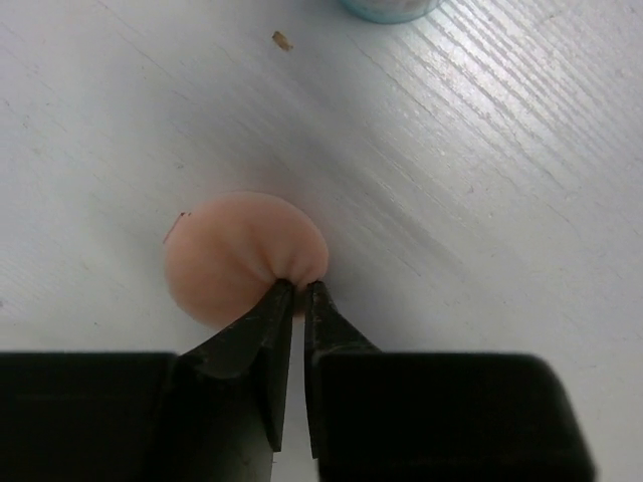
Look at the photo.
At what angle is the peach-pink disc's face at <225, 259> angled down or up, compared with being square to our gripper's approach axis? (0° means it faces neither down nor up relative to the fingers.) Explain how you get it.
Normal (right, down, forward): [0.01, 0.31, -0.95]
Fingers: [0.00, -0.77, 0.64]
Result: Up by 32°.
